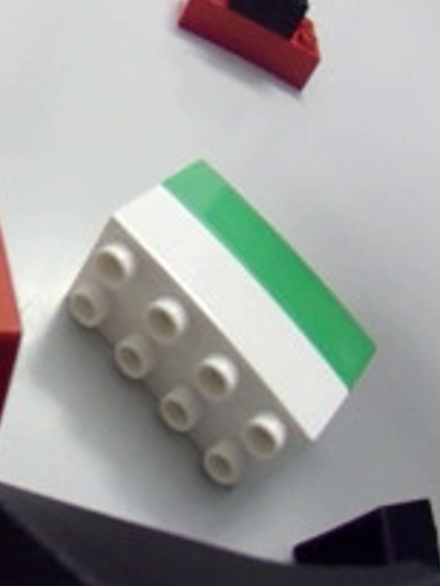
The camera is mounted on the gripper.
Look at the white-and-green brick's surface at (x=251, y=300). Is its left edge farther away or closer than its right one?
Closer

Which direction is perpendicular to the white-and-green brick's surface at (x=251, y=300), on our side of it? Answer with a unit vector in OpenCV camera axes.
x=0.50, y=-0.54, z=-0.68

